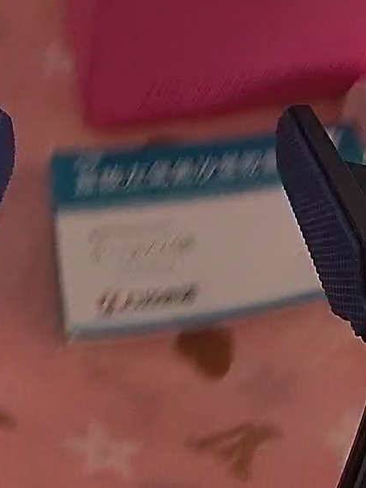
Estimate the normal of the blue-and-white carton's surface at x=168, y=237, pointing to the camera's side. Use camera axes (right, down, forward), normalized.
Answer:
[0.18, -0.31, -0.93]
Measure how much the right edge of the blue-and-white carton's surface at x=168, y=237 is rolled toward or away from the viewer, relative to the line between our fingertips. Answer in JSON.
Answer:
{"direction": "away", "degrees": 6}
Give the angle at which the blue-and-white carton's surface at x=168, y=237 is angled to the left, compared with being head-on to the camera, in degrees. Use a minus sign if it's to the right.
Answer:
-10
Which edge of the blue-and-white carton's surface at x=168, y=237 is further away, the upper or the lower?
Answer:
the upper edge
